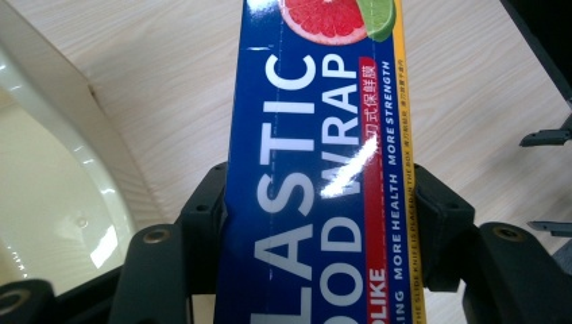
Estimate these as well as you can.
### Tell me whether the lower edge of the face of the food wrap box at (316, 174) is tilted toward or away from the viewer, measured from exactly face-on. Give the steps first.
Normal (right, down, forward): x=0.03, y=-0.25, z=-0.97
Result: toward

